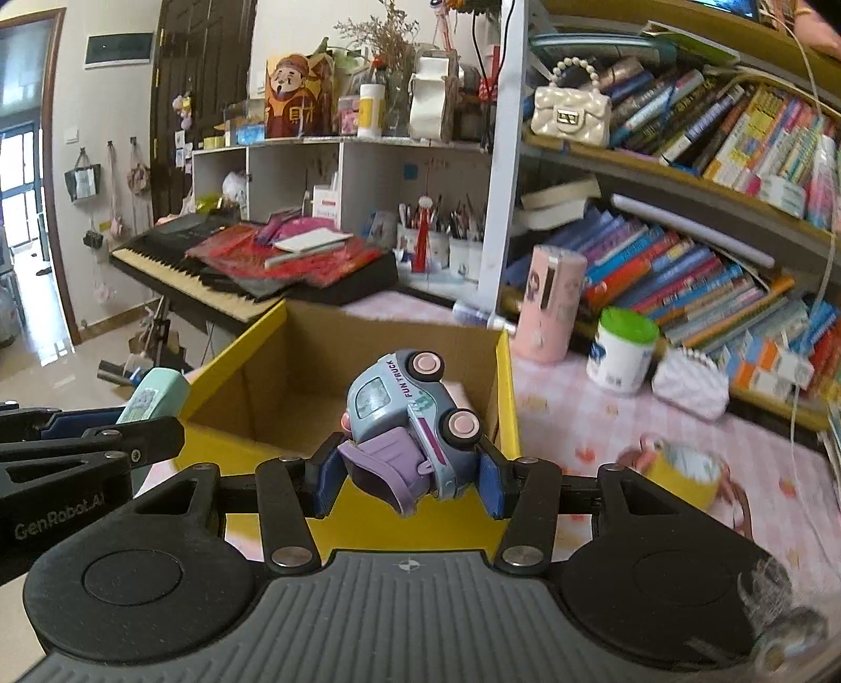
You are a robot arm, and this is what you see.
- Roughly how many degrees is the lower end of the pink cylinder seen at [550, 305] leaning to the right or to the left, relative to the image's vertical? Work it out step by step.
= Ends: lower [536, 361]; upper [562, 248]
Result: left by 13°
